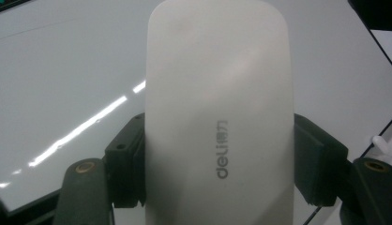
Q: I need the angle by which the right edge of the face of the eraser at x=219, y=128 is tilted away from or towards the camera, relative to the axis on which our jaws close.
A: 0°
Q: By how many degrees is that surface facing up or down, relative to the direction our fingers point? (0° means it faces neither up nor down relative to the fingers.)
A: Up by 21°
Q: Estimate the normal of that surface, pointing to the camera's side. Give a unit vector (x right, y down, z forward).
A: [-0.01, -0.06, -1.00]
